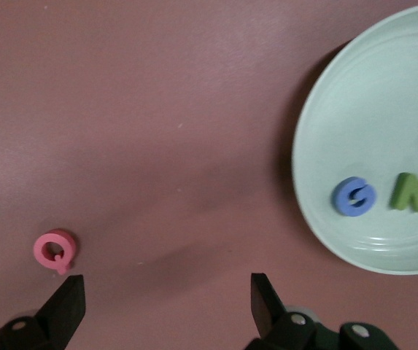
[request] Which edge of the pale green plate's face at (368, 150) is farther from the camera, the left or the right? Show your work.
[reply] Normal (right, down, forward): (0.12, 0.19, -0.97)
Result: right
